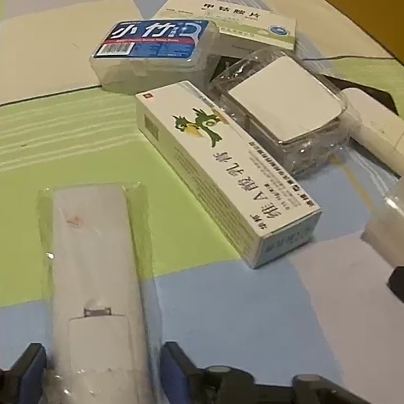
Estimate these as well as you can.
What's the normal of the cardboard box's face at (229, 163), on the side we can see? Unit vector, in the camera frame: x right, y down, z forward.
x=0.08, y=-0.66, z=-0.74
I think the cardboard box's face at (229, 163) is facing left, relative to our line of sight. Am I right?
no
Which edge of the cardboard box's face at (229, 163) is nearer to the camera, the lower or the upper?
the lower edge
